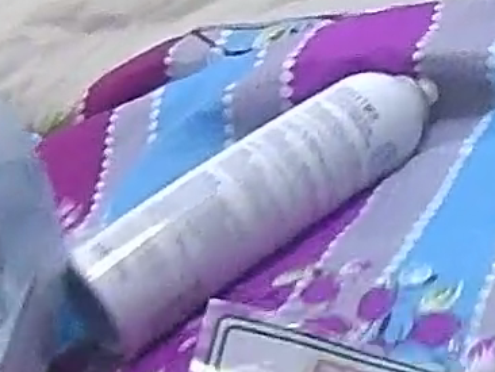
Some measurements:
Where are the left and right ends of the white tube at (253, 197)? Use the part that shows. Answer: (87, 321) and (427, 83)
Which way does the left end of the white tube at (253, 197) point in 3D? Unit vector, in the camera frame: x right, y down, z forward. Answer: x=-0.75, y=0.49, z=-0.44
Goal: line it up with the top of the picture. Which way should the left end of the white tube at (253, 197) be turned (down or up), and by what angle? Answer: turn it up by 35°
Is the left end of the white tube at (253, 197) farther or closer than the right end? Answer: closer
